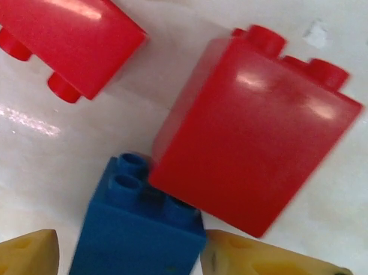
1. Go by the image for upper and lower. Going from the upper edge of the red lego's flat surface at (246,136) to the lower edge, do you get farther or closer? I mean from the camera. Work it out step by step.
Normal (right, down, forward): x=0.03, y=0.28, z=-0.96
Result: Farther
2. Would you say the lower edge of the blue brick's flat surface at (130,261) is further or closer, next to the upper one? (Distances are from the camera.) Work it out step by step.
Normal (right, down, forward): x=0.06, y=0.29, z=-0.96
Result: Further
